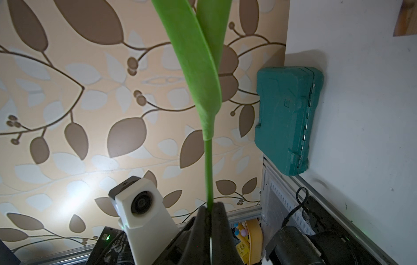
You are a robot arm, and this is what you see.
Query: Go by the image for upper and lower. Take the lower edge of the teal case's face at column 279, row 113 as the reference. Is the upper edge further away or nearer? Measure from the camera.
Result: Nearer
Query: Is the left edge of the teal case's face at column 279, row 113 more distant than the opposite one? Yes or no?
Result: Yes
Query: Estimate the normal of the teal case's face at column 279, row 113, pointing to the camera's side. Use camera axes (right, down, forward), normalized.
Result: (-0.97, 0.18, -0.16)
